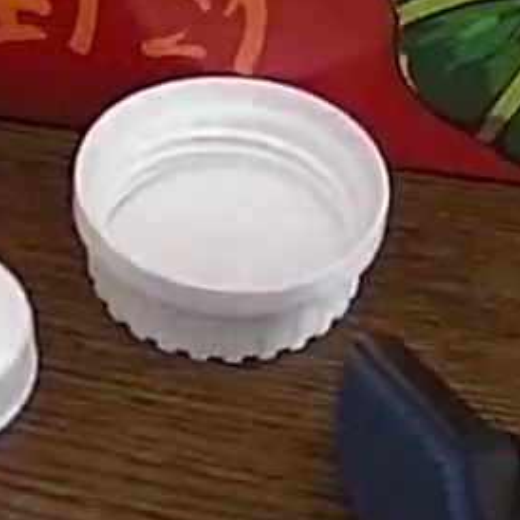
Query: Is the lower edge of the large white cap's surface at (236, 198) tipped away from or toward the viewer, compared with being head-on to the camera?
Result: toward
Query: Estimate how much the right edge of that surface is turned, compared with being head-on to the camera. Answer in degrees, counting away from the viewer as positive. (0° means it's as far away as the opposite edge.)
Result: 5
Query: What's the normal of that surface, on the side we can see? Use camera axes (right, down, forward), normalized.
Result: (0.07, -0.62, -0.78)
